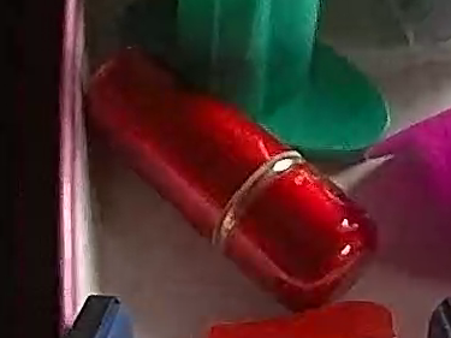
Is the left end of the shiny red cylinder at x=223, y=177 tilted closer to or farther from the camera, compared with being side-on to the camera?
farther from the camera
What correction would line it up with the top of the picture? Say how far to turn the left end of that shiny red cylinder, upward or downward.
turn it 40° downward
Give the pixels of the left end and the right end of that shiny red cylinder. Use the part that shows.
x=98, y=70 and x=351, y=282
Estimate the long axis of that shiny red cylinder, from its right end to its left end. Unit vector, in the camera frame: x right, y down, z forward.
x=-0.71, y=-0.59, z=0.38
